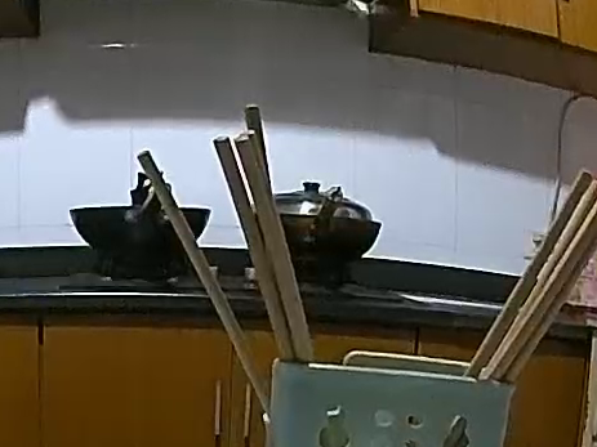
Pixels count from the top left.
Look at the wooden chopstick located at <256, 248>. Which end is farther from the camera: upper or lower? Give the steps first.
Ends: upper <221, 136>; lower <288, 361>
Axis, lower to upper (right, down, forward): (-0.23, -0.93, -0.30)
Result: Lower.
